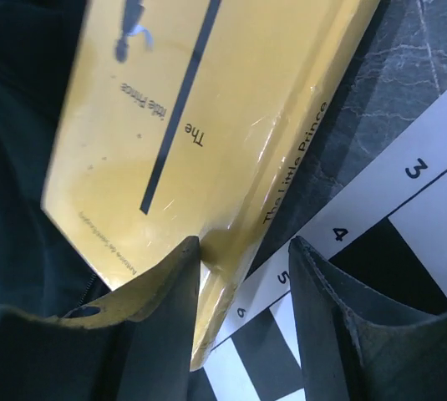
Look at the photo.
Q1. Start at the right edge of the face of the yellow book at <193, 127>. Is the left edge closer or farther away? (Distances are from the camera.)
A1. Farther away

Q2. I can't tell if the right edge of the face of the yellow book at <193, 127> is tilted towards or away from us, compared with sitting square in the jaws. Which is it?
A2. Towards

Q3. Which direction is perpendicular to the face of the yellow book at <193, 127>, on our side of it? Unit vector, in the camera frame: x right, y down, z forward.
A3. (-0.62, 0.06, -0.79)

